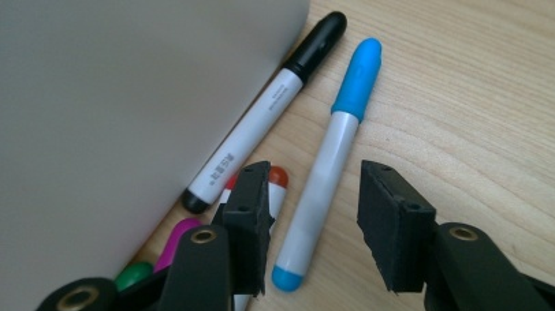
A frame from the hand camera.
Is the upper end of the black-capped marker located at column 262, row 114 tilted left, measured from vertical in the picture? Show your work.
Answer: Ends: upper column 342, row 14; lower column 187, row 209
Result: No.
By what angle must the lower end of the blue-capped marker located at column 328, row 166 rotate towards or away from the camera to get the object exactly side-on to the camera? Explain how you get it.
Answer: Ends: lower column 283, row 290; upper column 373, row 38
Axis, upper to lower (right, down, forward): x=-0.36, y=0.91, z=-0.19
Result: Turn it away from the camera by 15 degrees.
